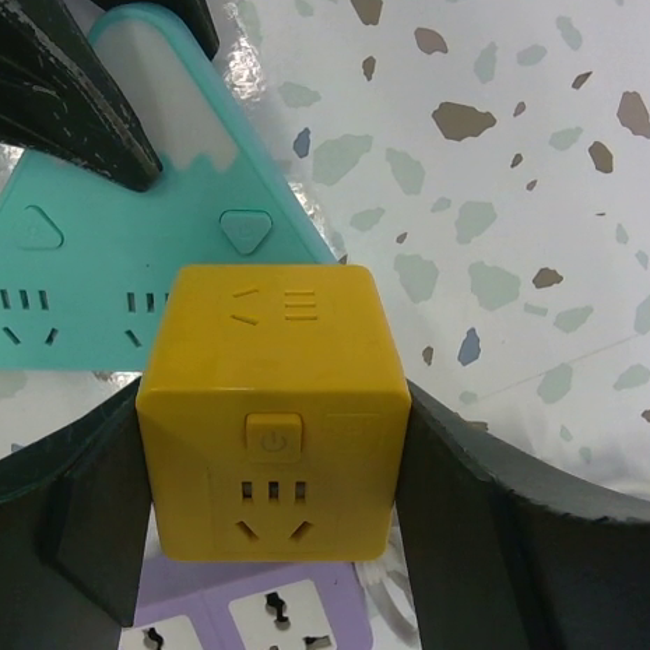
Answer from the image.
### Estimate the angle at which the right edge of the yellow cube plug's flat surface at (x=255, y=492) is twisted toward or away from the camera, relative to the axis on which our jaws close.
0 degrees.

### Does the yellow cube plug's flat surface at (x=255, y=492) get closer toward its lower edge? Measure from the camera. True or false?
False.

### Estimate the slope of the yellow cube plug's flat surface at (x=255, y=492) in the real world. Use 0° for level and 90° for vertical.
18 degrees.

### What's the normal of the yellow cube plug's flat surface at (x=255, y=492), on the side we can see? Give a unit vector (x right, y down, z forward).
(0.07, 0.48, -0.88)

